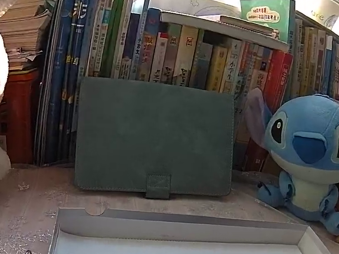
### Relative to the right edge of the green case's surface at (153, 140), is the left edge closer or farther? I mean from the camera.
closer

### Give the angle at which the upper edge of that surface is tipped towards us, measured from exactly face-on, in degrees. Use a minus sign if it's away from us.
-8

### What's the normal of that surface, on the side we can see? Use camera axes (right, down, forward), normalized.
[0.30, -0.17, -0.94]

